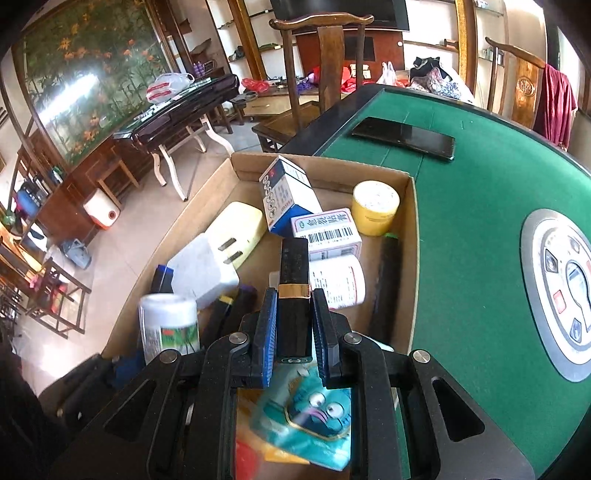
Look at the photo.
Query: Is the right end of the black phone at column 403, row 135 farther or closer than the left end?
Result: closer
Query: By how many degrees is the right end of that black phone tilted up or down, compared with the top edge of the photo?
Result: down by 14 deg
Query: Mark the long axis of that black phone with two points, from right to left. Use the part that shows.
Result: column 454, row 151 and column 350, row 124
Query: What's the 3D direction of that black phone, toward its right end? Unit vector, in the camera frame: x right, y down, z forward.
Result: (0.79, 0.37, -0.50)
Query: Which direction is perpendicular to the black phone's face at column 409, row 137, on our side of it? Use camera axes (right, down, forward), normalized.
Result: (-0.22, -0.58, -0.78)
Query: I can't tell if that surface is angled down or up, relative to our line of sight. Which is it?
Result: up
